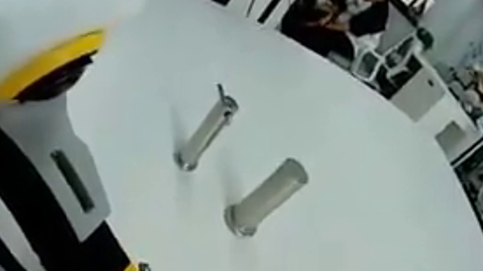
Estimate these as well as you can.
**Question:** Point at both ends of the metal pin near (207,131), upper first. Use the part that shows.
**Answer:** (235,97) and (179,166)

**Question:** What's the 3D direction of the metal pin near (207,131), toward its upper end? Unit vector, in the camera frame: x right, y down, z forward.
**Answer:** (0.58, -0.63, -0.52)

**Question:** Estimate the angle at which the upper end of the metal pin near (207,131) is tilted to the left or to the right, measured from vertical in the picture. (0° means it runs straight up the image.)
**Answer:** 39° to the right.

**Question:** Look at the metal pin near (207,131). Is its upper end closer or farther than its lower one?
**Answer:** Closer.

